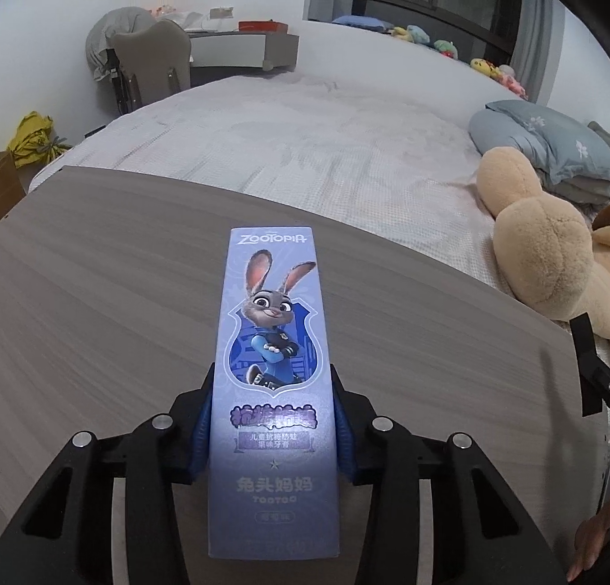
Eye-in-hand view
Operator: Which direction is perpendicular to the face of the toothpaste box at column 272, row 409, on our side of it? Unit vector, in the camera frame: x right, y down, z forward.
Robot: [0.10, -0.60, -0.80]
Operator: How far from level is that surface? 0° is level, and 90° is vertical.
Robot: 3°
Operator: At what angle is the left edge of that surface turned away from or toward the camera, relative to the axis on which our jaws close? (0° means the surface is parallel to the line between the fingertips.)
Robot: 0°
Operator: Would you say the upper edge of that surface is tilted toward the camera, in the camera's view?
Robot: no
